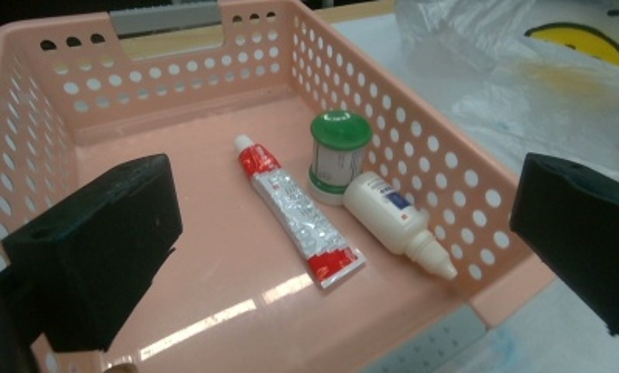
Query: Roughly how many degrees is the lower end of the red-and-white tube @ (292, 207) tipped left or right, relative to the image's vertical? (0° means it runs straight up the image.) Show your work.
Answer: Ends: lower (346, 278); upper (239, 136)
Result: right by 37 deg
